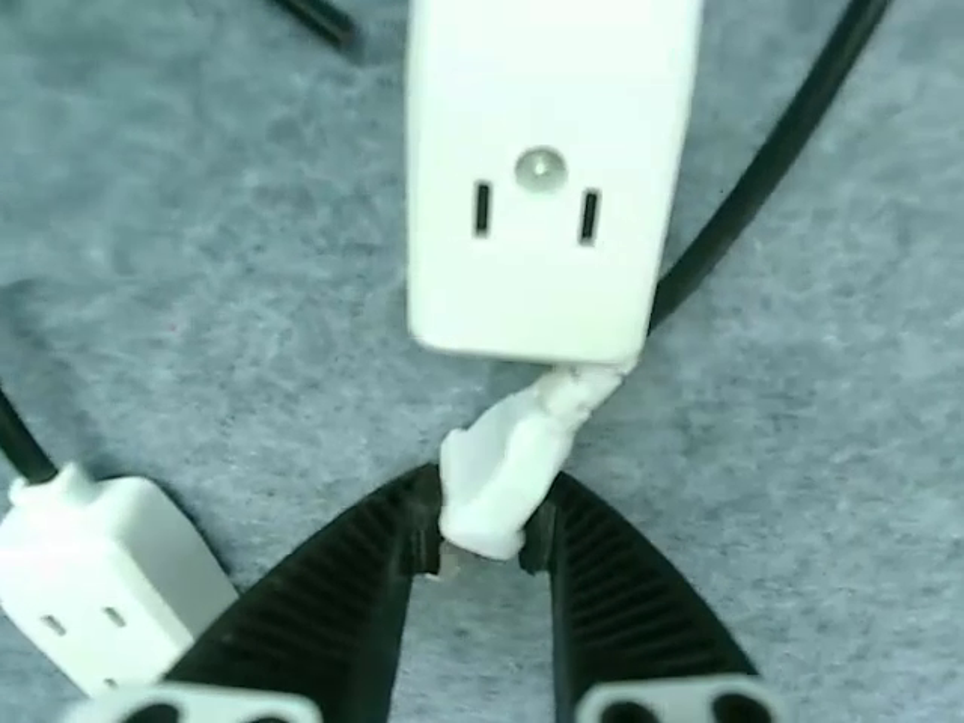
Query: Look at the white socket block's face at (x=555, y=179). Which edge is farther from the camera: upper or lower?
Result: the lower edge
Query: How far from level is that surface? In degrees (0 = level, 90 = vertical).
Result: 4 deg
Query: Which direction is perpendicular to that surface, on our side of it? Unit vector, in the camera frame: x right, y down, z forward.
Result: x=-0.02, y=0.51, z=-0.86
